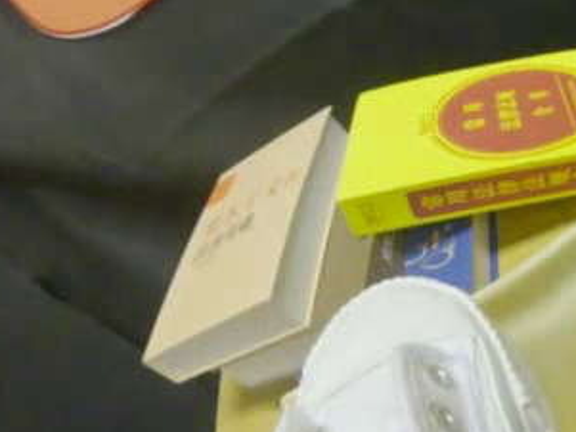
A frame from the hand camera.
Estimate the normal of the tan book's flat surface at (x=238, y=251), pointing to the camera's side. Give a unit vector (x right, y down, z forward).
[-0.69, -0.60, -0.40]
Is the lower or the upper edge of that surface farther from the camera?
Upper
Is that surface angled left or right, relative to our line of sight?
Left
